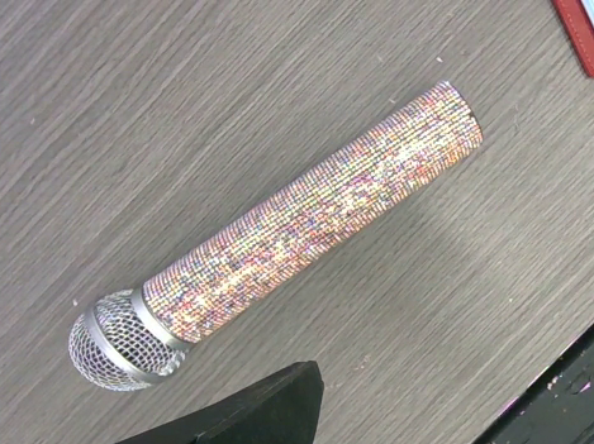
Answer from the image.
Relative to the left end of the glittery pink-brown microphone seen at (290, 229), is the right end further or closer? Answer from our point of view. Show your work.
Ends: right (467, 105); left (85, 376)
Axis, left to right (right, down, forward): [0.79, -0.60, -0.12]
Result: closer
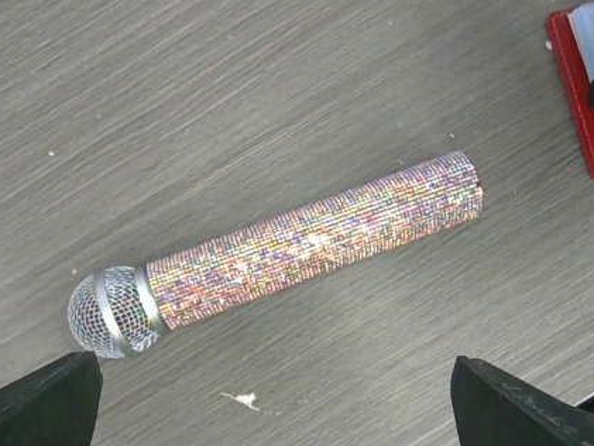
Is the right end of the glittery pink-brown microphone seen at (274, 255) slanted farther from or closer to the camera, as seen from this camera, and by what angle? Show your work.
Ends: right (478, 178); left (72, 331)
Axis, left to right (right, down, forward): [0.93, -0.35, 0.09]
Result: farther from the camera by 2 degrees
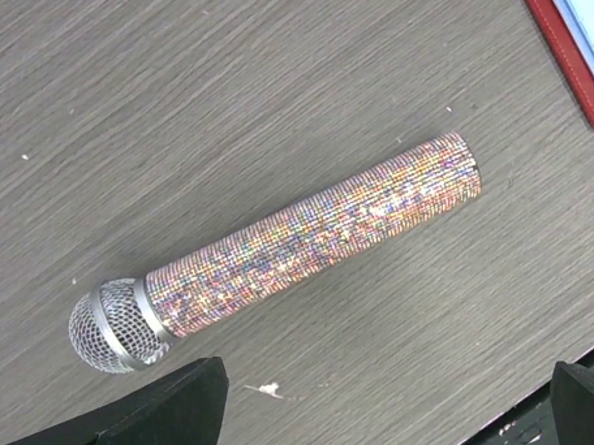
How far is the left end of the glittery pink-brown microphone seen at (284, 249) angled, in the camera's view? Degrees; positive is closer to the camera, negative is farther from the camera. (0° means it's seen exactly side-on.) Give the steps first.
Ends: left (76, 352); right (474, 156)
Axis, right to left (right, down, forward): [-0.89, 0.45, 0.03]
Result: -5
